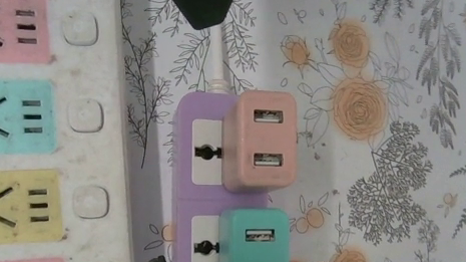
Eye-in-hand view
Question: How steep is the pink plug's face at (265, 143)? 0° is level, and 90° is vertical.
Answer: 1 degree

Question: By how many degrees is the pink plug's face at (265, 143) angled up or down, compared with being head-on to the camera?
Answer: 9 degrees up

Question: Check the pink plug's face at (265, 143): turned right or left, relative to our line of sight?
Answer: right

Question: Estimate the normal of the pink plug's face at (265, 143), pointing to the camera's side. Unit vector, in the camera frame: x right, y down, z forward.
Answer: [0.20, -0.18, -0.96]

